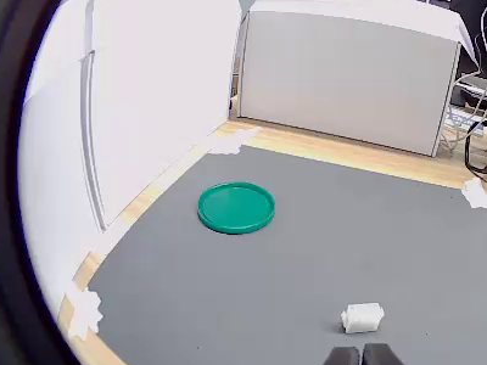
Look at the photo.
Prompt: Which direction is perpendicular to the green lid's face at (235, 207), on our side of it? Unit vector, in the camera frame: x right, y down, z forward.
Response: (0.00, -0.85, -0.52)

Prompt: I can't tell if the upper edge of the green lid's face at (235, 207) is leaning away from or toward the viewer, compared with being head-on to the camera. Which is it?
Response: away

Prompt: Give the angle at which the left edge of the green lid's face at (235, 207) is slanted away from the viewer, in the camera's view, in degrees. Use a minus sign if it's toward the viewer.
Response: 2

